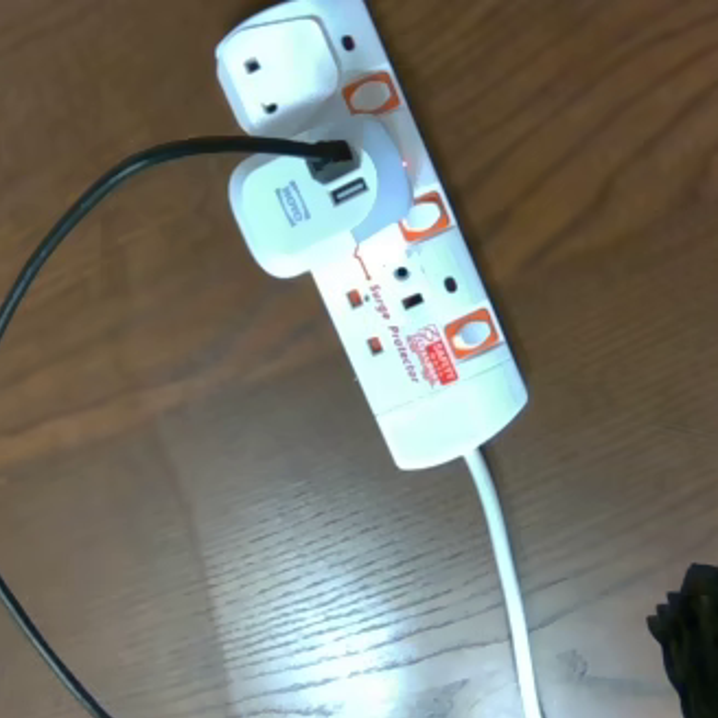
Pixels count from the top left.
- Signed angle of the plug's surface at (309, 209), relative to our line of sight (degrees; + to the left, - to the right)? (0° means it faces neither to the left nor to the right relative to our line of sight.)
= 7
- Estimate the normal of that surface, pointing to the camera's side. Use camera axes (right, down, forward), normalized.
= [-0.06, 0.22, -0.97]
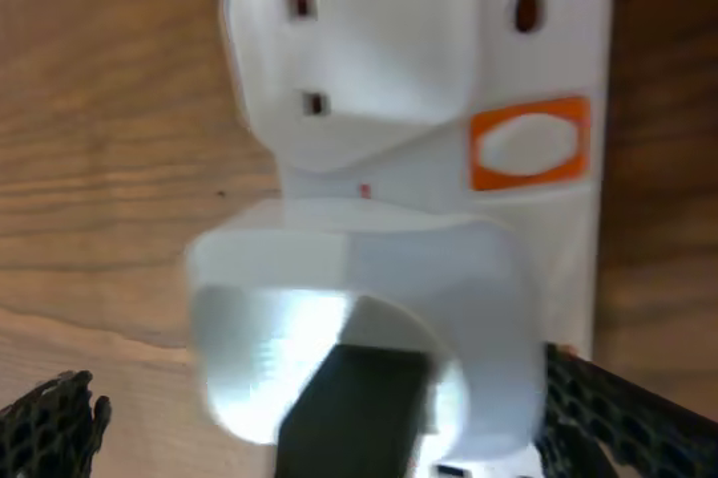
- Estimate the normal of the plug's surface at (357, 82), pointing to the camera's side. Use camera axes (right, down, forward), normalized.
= [-0.25, 0.37, -0.90]
